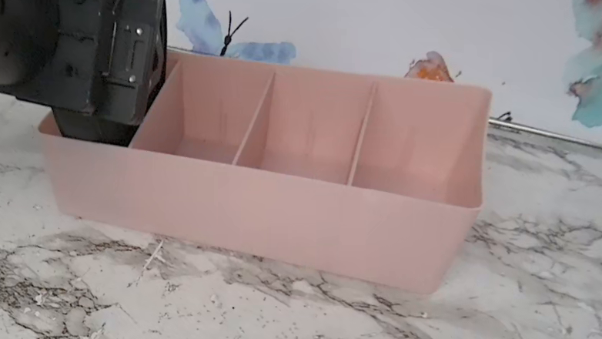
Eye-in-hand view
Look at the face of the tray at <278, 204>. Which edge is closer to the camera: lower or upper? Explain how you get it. Normal (right, down, forward): [-0.18, 0.59, -0.79]
Result: the upper edge
